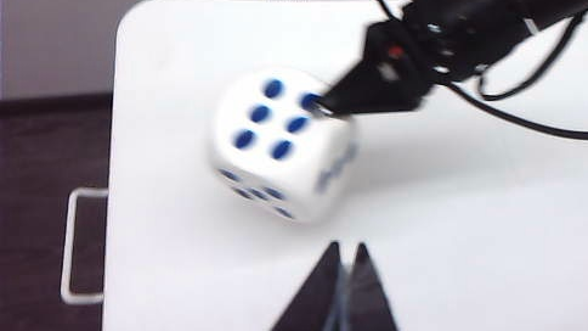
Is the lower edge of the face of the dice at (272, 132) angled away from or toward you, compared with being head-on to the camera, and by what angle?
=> 28 degrees toward me
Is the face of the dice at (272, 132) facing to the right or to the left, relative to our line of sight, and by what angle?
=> 4 degrees to the left
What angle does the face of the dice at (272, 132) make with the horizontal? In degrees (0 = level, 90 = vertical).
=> 3 degrees
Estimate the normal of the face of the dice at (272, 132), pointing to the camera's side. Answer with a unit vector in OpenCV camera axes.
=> x=-0.03, y=-0.42, z=-0.91
